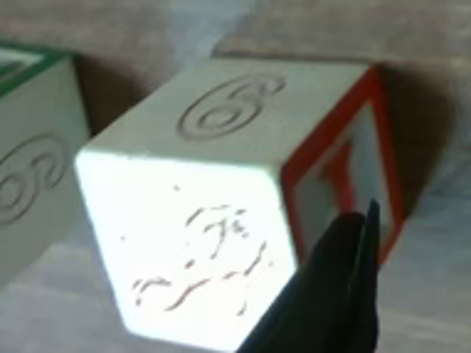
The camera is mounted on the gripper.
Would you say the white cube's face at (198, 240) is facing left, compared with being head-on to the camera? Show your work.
Normal (right, down, forward): [-0.49, 0.48, -0.73]
Result: yes

